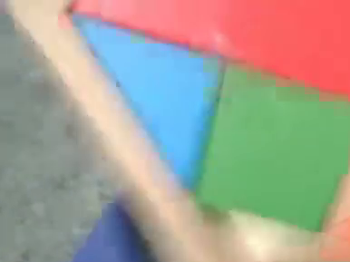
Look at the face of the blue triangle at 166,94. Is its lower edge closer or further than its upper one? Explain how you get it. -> Normal (right, down, forward): x=-0.28, y=0.28, z=-0.92
Result: further
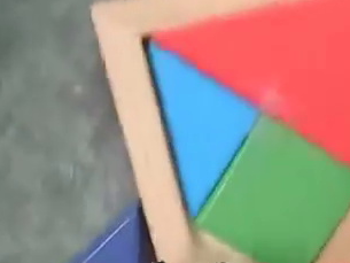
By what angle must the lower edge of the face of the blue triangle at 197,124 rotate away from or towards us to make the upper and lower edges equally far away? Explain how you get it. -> Normal (right, down, forward): x=0.05, y=0.09, z=-0.99
Result: turn it 4° towards us
